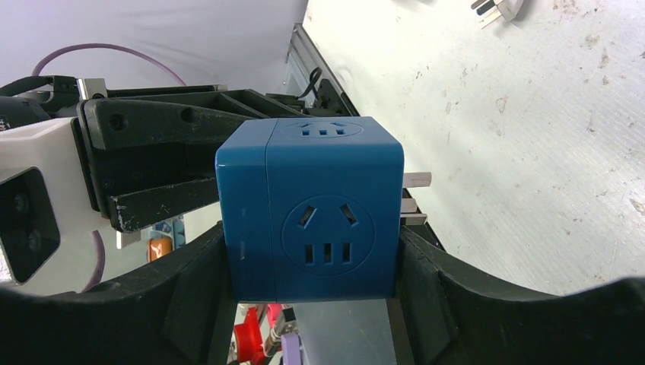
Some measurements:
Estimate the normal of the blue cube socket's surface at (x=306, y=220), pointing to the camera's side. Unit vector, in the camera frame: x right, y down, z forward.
x=0.04, y=0.32, z=-0.95
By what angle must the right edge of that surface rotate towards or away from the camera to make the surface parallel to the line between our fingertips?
turn it towards the camera by 2°
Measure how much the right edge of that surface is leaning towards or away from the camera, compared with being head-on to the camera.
0°
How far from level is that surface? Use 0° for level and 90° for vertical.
67°
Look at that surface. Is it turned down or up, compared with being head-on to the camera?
down
